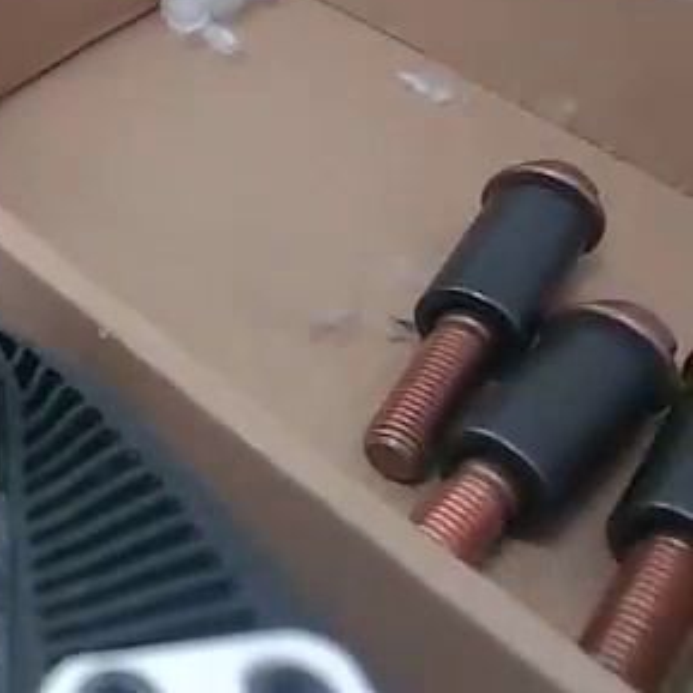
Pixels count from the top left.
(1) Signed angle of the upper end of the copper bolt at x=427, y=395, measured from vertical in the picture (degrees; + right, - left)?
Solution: 32
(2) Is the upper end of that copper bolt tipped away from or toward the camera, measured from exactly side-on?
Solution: Away
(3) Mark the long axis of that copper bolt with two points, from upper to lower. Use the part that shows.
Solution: x=476, y=317 and x=378, y=472
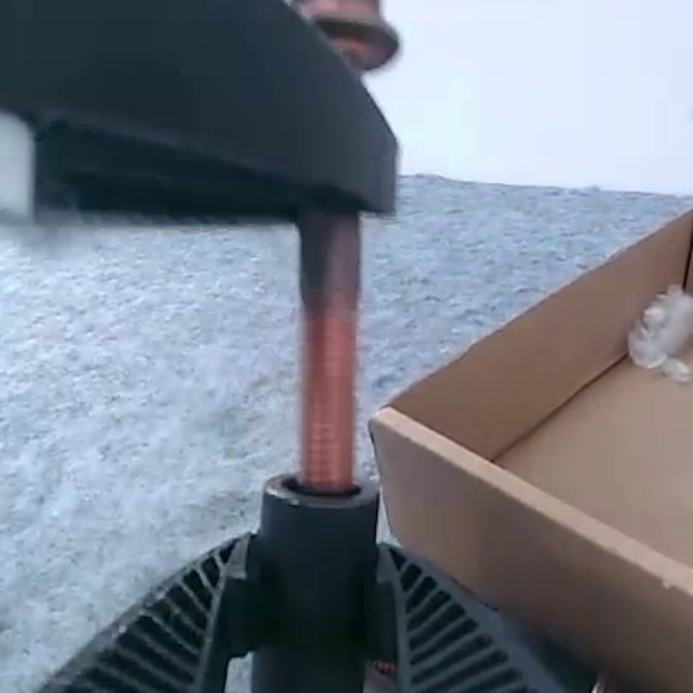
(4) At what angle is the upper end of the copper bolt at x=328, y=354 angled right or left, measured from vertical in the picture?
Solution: Right by 1 degree
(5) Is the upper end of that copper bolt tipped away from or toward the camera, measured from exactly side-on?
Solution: Toward
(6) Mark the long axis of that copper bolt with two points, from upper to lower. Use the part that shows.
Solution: x=331, y=213 and x=324, y=492
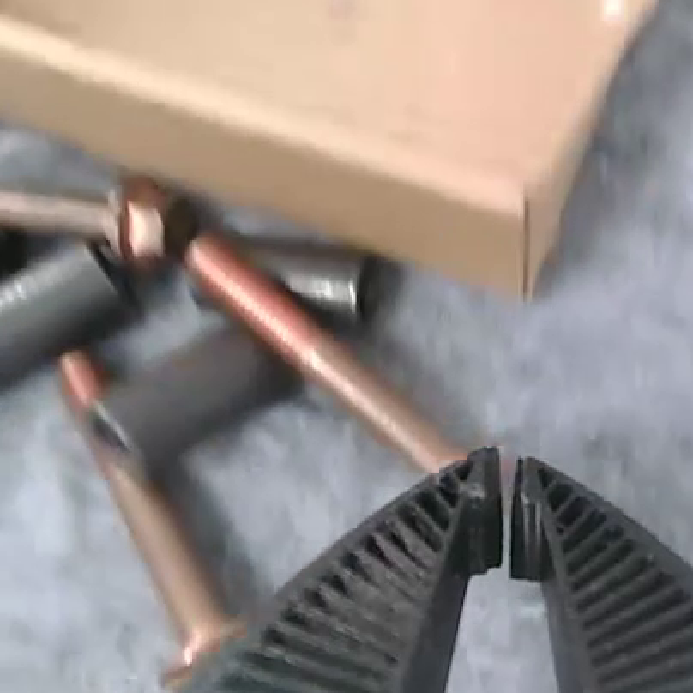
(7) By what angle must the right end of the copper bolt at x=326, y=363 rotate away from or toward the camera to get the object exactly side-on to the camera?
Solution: Turn it away from the camera by 15 degrees
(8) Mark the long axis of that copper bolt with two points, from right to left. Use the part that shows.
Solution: x=452, y=470 and x=187, y=245
